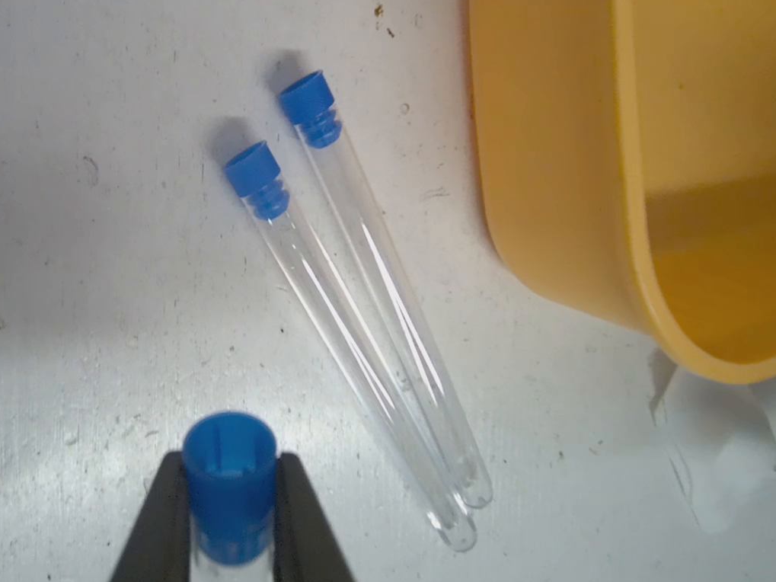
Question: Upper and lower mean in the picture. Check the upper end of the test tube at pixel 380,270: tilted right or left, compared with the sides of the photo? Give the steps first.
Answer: Ends: upper 300,79; lower 479,507
Result: Left.

